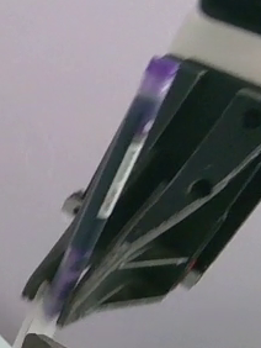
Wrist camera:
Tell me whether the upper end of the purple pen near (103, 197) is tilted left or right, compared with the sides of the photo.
Right.
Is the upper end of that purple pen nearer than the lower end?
Yep.
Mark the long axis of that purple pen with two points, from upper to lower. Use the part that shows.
(168, 56) and (46, 319)
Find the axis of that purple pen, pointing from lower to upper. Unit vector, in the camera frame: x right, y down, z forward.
x=0.37, y=-0.87, z=-0.32
